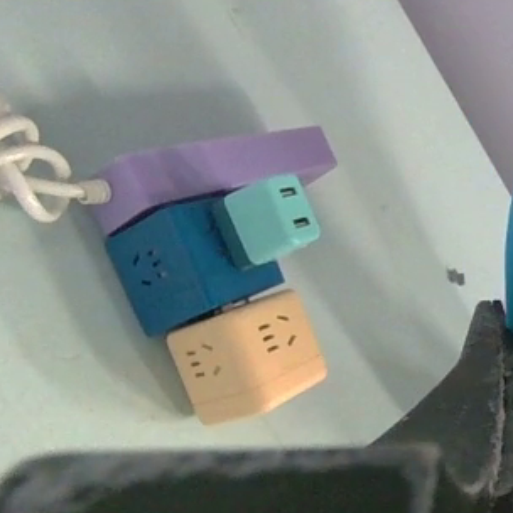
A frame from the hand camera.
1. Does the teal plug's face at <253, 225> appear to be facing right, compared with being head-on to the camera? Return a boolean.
false
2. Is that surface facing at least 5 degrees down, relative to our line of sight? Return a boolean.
true
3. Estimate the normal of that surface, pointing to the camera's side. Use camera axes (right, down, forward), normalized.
[-0.64, 0.24, -0.73]
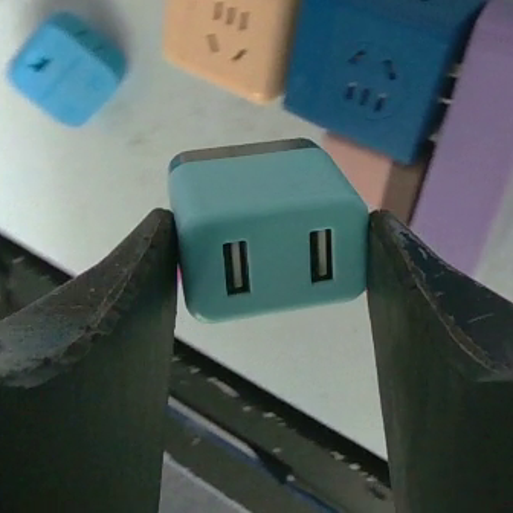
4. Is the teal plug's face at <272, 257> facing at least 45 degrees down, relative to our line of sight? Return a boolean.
false
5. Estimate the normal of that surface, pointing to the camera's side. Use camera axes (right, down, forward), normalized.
[0.08, 0.41, -0.91]
